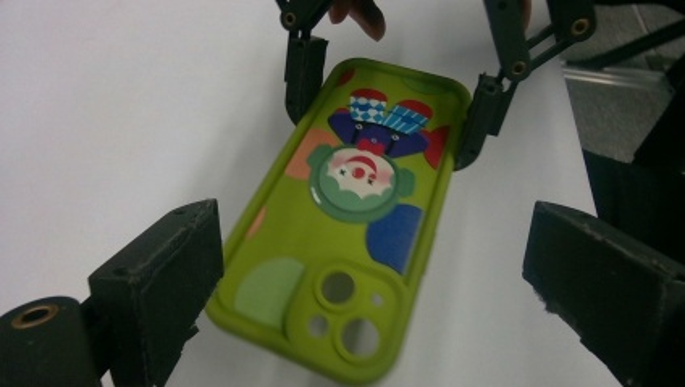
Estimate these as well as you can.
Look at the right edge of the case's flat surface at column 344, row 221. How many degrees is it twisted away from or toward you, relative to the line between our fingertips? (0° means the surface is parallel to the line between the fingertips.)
3 degrees toward me
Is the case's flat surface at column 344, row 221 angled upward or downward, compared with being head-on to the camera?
upward
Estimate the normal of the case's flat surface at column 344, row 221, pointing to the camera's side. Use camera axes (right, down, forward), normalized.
[-0.06, -0.48, -0.88]
